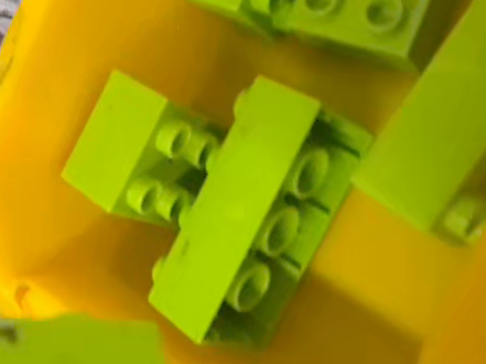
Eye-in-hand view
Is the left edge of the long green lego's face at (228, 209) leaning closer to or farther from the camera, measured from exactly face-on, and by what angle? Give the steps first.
Normal (right, down, forward): x=-0.39, y=-0.12, z=-0.91
Result: 24° farther from the camera
